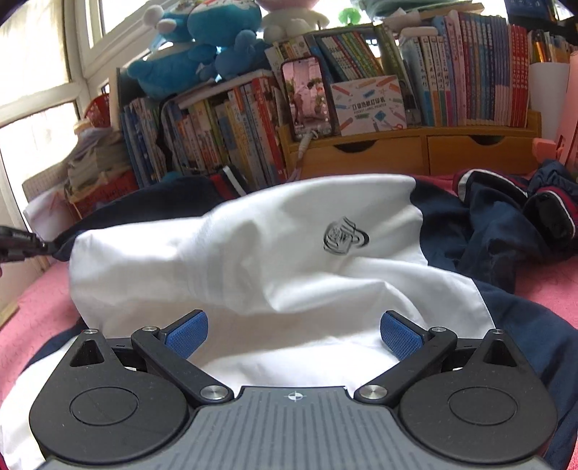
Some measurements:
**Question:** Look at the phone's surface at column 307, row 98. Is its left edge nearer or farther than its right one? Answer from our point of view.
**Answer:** Farther.

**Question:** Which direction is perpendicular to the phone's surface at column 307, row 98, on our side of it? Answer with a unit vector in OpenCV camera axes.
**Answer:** x=-0.25, y=0.27, z=-0.93

